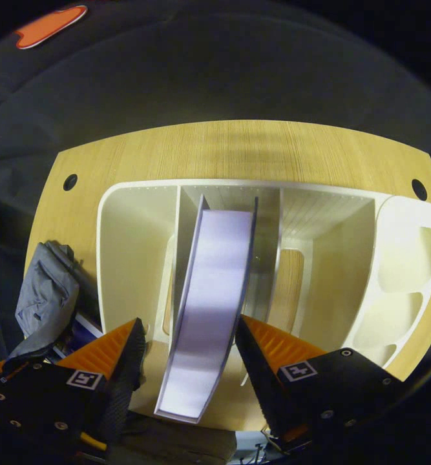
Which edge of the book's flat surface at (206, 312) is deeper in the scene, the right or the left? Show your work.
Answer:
Normal (right, down, forward): [-0.10, -0.24, -0.97]
Result: Left
